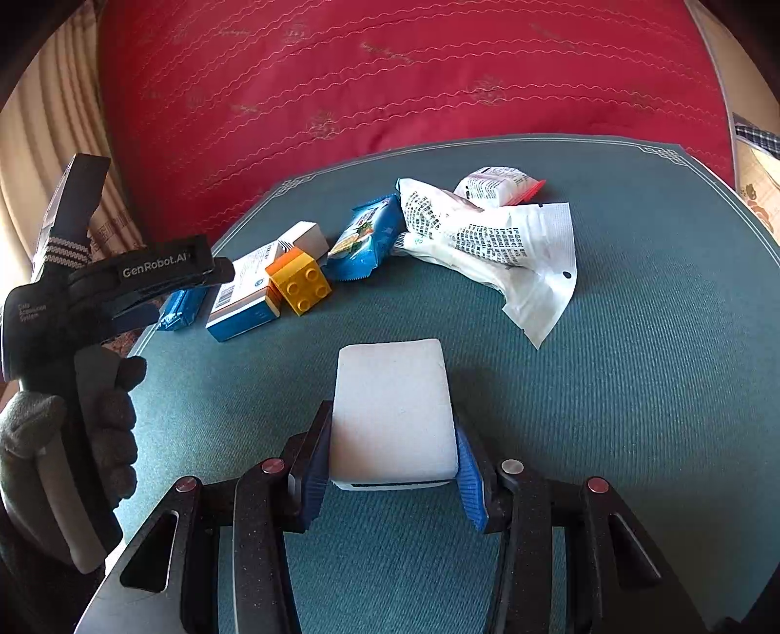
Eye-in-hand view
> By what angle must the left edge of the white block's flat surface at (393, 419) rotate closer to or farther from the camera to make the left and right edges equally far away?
turn it 7° closer to the camera
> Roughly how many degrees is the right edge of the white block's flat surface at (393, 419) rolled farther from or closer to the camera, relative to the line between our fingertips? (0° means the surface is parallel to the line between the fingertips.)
7° closer
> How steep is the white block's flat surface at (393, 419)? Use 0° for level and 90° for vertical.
10°
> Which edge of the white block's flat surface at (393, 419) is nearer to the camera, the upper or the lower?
lower
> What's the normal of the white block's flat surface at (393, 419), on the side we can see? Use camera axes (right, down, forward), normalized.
(-0.12, -0.68, -0.72)
